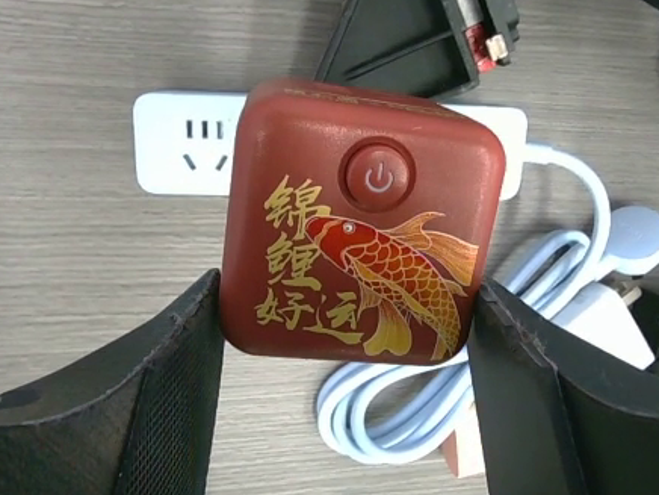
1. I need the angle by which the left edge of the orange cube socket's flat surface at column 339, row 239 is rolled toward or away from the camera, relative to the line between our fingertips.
5 degrees toward.
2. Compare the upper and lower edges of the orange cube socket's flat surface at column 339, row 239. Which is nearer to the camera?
Upper.
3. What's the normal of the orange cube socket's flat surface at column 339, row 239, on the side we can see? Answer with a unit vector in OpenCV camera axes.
(0.05, 0.26, -0.96)
